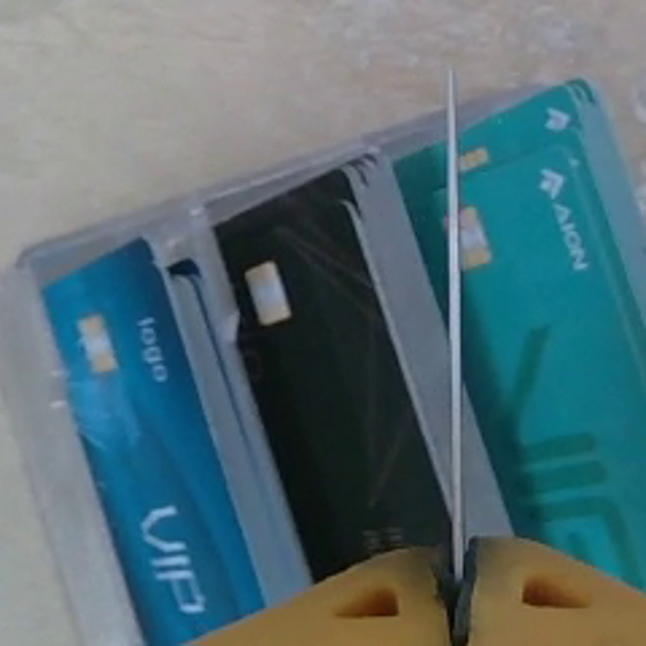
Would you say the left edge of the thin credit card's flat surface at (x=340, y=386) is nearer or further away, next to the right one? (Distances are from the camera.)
further away
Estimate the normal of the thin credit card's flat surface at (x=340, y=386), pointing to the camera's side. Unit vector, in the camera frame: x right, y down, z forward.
x=-0.59, y=0.12, z=-0.80
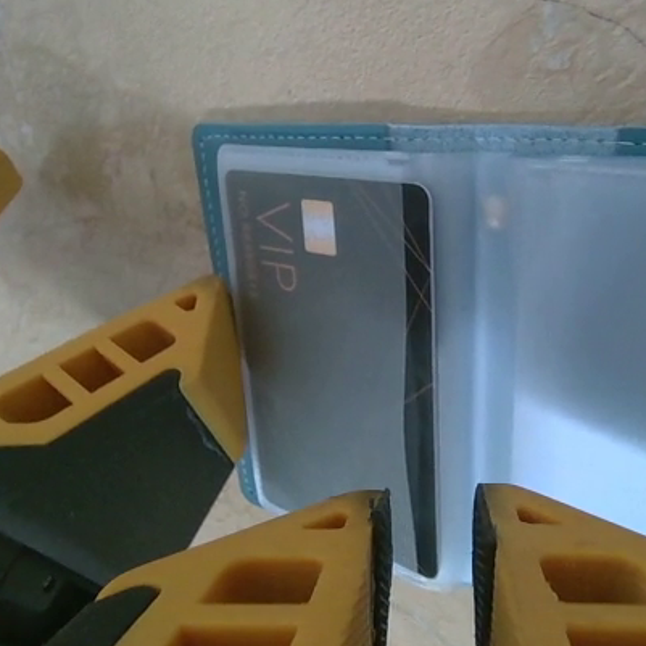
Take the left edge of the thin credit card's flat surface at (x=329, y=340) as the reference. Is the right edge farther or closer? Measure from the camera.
closer
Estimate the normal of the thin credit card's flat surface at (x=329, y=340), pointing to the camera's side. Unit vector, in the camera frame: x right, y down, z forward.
x=-0.66, y=0.31, z=-0.69
